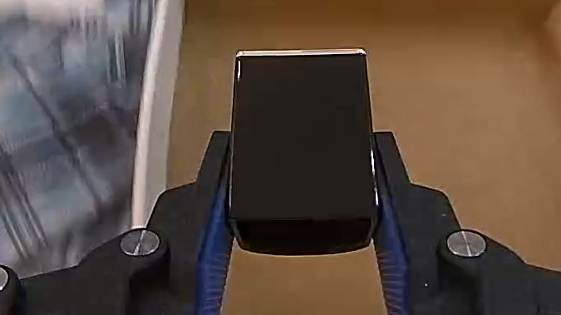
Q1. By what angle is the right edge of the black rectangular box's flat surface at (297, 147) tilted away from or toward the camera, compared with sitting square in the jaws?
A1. toward by 3 degrees

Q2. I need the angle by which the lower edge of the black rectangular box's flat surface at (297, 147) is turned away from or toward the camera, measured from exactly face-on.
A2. toward by 28 degrees

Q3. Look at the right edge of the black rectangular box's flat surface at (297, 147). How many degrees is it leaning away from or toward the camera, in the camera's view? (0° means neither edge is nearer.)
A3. toward by 2 degrees

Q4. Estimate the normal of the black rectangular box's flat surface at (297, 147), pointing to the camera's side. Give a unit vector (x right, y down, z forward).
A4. [-0.06, -0.46, -0.89]

